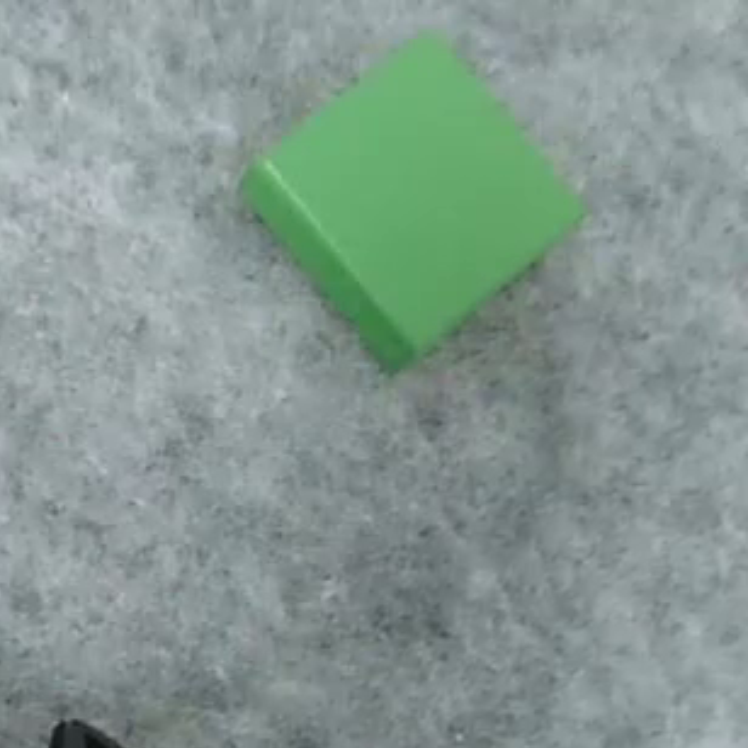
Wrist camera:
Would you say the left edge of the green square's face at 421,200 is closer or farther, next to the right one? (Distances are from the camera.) closer
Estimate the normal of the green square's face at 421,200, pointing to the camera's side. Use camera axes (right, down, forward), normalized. (0.41, -0.27, -0.87)
